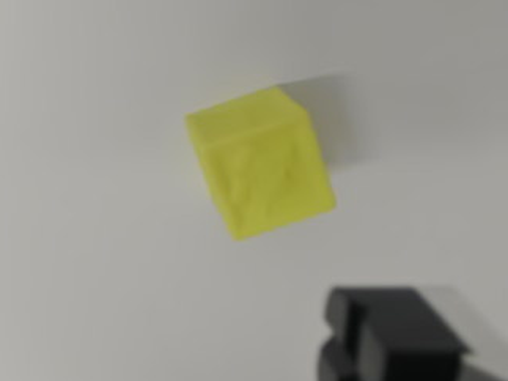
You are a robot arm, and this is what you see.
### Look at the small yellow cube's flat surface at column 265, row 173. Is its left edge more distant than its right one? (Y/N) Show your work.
Normal (right, down, forward): x=0.28, y=0.36, z=-0.89
Result: N

